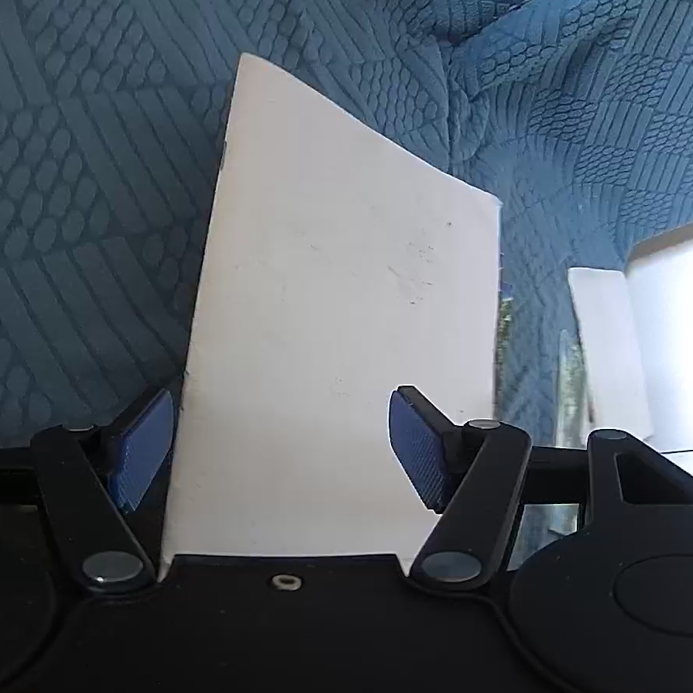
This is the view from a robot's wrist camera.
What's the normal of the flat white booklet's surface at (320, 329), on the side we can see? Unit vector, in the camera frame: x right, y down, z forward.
[0.68, -0.10, -0.73]
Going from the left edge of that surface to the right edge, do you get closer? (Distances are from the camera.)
no
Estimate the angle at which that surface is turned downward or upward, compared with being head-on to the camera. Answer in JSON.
{"direction": "up", "degrees": 9}
